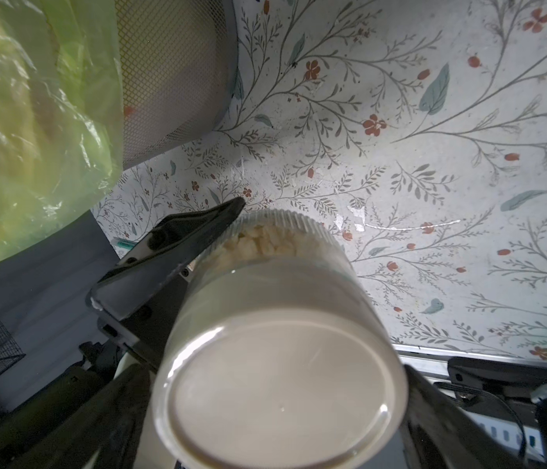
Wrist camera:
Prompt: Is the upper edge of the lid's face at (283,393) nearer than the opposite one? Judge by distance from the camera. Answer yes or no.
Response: yes

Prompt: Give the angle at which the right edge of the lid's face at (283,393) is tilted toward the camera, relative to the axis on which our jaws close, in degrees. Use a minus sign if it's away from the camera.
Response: -1

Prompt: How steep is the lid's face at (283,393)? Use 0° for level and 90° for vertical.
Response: 34 deg

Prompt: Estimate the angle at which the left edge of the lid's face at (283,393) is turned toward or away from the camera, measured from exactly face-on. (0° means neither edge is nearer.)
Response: toward the camera by 4 deg

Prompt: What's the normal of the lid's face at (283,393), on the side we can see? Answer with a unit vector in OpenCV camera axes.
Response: [0.02, 0.41, -0.91]

